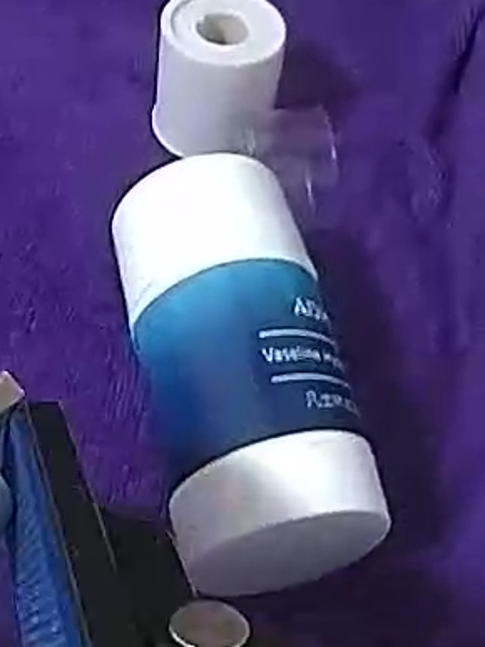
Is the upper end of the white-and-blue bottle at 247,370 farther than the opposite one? Yes
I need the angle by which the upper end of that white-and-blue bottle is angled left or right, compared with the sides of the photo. Left by 15°
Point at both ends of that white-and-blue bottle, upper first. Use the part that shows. 184,159 and 300,584
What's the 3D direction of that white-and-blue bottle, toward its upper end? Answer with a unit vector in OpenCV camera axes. [-0.25, -0.83, 0.50]
